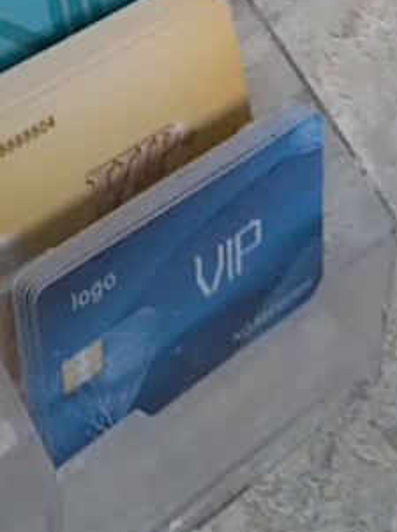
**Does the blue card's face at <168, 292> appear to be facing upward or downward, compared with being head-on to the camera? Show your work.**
Normal (right, down, forward): x=0.67, y=0.50, z=-0.55
Result: Down.

